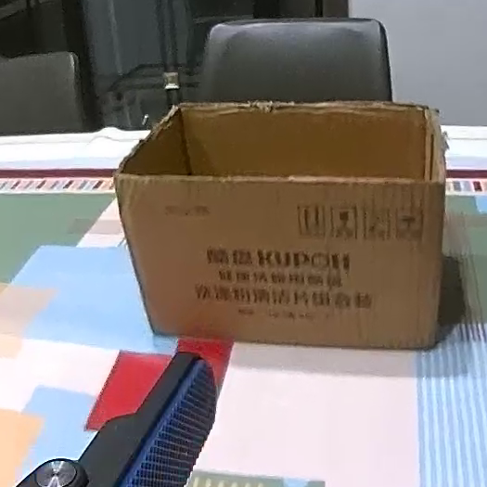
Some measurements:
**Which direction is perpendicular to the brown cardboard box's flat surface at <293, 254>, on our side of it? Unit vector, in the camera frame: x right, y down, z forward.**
x=-0.25, y=0.56, z=-0.79

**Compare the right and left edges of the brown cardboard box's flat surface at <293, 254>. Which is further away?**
The left edge.

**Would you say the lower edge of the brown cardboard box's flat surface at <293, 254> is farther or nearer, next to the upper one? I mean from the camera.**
Farther.

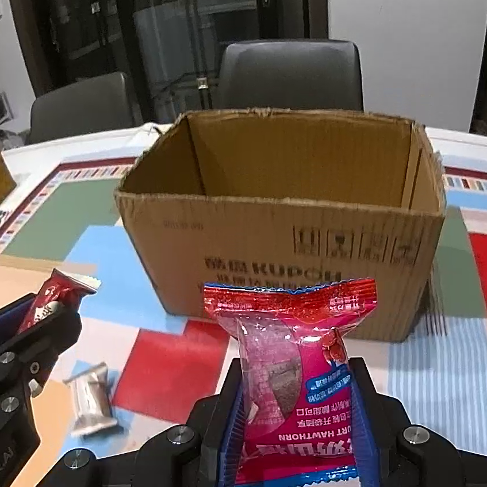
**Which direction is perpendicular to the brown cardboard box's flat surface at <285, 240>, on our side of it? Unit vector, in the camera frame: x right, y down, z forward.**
x=-0.27, y=0.69, z=-0.67

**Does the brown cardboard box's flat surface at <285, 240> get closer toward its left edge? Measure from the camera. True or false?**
False.

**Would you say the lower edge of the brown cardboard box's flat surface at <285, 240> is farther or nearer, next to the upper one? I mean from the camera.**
Farther.

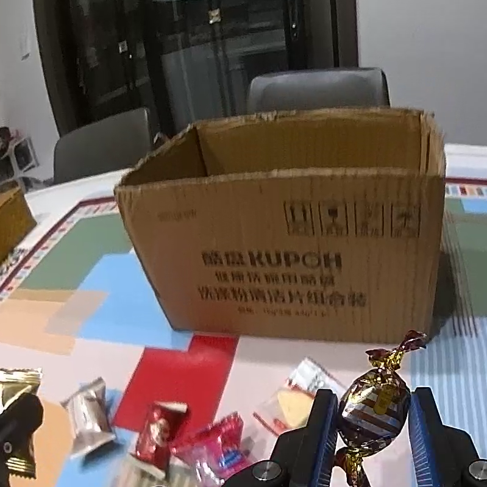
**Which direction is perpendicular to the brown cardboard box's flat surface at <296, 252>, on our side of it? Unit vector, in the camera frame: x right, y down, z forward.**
x=-0.33, y=0.59, z=-0.74

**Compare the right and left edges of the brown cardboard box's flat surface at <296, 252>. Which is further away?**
The left edge.

